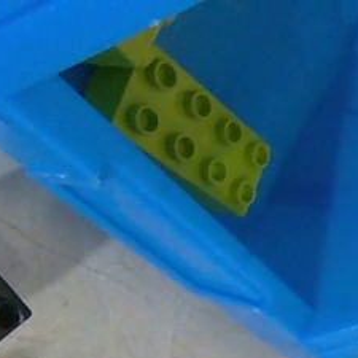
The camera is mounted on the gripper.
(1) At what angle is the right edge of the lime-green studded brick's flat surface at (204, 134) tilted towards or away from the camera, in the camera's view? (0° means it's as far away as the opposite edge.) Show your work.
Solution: Normal (right, down, forward): x=0.64, y=0.04, z=-0.77
Result: Away from the camera by 42°.
